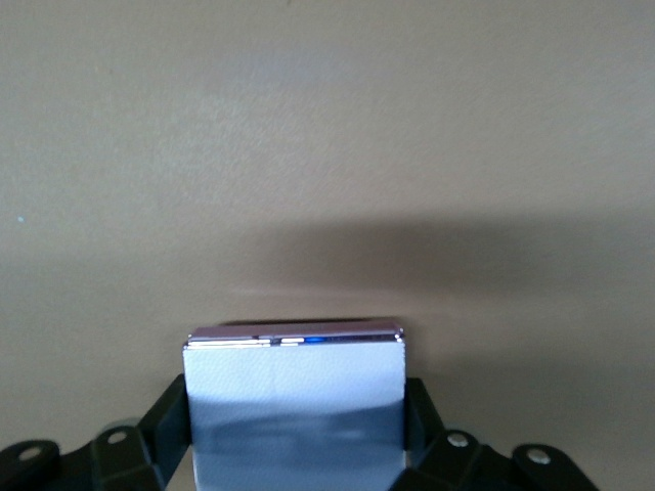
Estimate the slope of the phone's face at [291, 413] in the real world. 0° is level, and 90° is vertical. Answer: 5°
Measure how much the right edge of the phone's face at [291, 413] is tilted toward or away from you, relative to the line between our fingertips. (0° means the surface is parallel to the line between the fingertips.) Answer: 0°
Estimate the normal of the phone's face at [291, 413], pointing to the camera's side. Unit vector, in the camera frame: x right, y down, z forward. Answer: (0.00, 0.05, -1.00)
